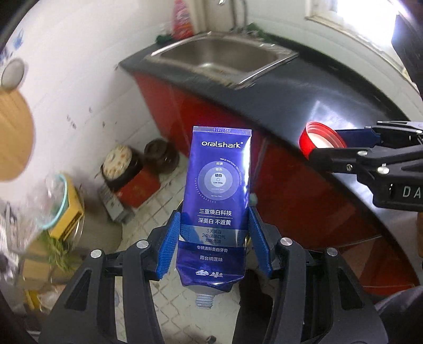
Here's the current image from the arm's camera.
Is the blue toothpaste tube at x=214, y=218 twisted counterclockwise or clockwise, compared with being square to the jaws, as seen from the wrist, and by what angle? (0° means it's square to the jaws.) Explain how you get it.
Ends: upper x=223, y=126; lower x=205, y=308
Axis, lower to upper (right, down, forward): (0.10, -0.92, 0.37)
Fingers: (-0.01, -0.26, 0.96)
Result: 7° clockwise.
